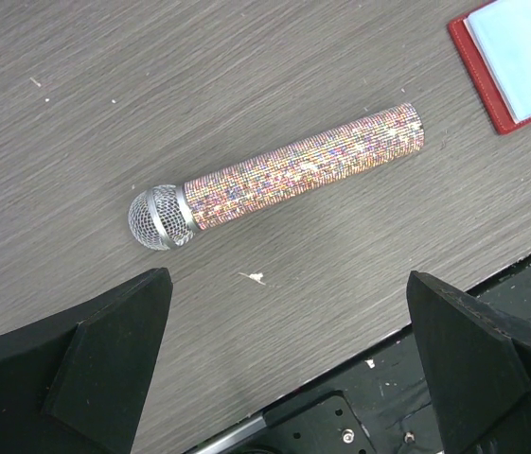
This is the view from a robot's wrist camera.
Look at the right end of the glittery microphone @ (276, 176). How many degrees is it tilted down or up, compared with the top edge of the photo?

21° up

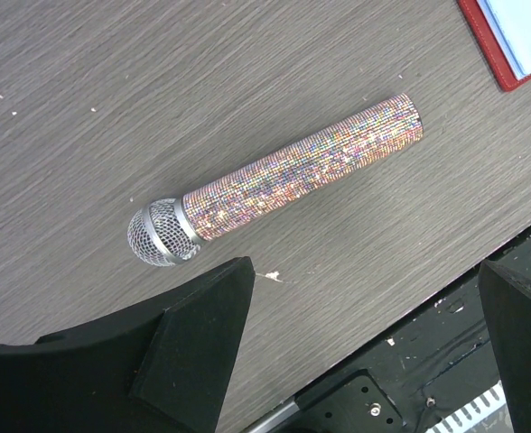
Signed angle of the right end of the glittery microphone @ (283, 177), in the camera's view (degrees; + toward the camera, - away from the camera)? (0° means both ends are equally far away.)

6

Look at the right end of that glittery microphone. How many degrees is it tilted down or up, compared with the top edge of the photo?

26° up

